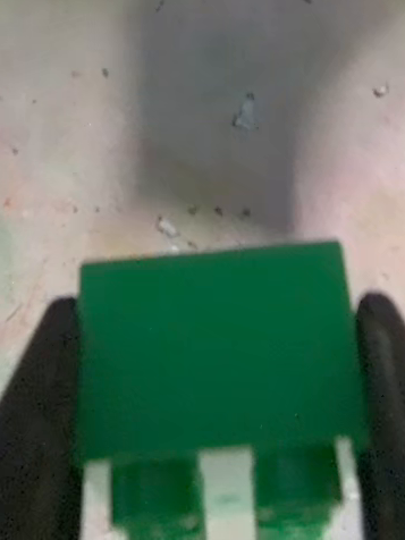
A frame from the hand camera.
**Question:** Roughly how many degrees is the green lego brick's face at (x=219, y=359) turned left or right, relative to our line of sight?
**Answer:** 1 degree left

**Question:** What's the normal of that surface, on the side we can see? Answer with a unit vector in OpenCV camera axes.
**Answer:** x=-0.03, y=-0.22, z=-0.98

